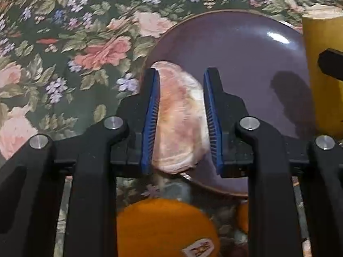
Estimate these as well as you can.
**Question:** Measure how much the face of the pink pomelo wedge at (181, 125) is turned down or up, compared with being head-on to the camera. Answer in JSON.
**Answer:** {"direction": "up", "degrees": 30}

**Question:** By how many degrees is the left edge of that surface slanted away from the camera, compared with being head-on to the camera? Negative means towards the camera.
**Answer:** -5

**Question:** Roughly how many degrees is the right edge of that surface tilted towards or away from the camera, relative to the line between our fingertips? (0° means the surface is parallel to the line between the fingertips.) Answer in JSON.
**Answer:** {"direction": "away", "degrees": 4}

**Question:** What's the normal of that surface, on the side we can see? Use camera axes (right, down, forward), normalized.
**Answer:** x=0.04, y=-0.49, z=-0.87

